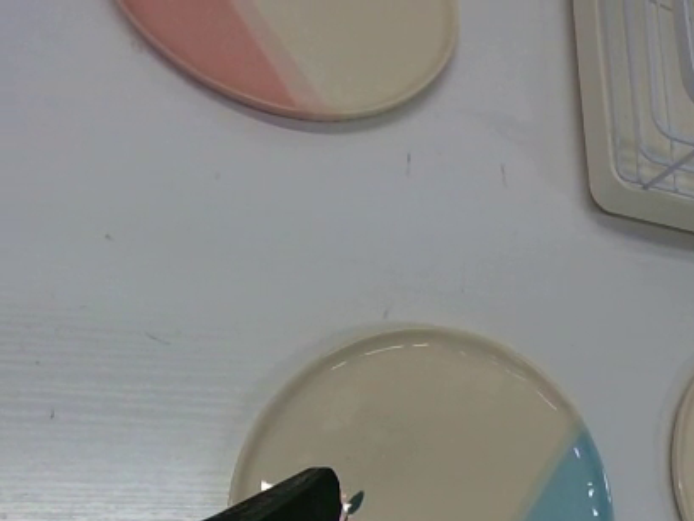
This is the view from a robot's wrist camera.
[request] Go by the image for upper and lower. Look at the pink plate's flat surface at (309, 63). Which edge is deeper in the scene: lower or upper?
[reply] upper
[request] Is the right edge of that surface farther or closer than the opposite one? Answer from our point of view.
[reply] farther
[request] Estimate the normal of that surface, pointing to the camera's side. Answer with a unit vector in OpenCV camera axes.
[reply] x=0.18, y=-0.45, z=-0.88
